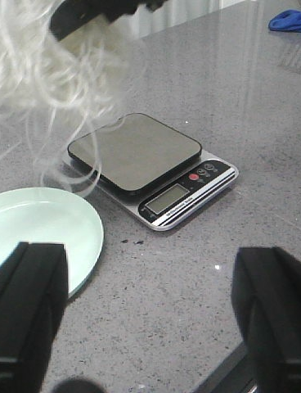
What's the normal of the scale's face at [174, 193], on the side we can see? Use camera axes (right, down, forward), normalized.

x=0.02, y=-0.69, z=-0.72

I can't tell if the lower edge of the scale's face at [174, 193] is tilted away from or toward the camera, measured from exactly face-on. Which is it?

Toward

